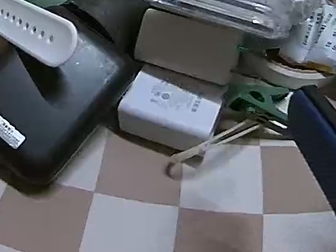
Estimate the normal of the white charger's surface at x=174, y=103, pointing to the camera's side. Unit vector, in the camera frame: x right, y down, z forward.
[-0.01, -0.48, -0.87]
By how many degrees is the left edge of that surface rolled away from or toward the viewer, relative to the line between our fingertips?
5 degrees away
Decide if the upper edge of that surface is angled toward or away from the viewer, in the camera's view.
away
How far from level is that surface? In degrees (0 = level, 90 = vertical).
7 degrees
